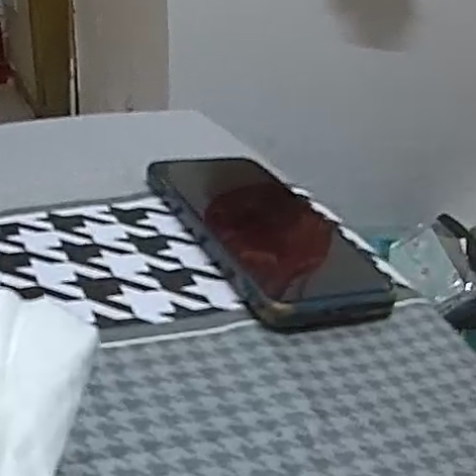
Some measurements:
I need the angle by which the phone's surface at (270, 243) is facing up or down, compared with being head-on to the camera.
Up by 61°

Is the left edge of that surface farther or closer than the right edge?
Closer

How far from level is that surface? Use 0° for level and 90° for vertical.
1°

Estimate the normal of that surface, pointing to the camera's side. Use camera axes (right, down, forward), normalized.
(0.12, -0.87, -0.48)

